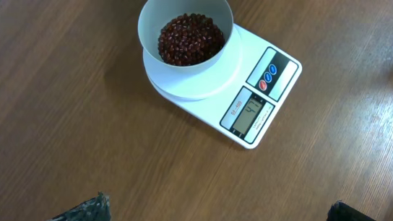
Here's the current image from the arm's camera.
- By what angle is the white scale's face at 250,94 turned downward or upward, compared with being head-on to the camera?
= 16° up
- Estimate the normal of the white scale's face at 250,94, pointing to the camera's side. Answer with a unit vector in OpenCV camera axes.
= [-0.03, -0.21, -0.98]
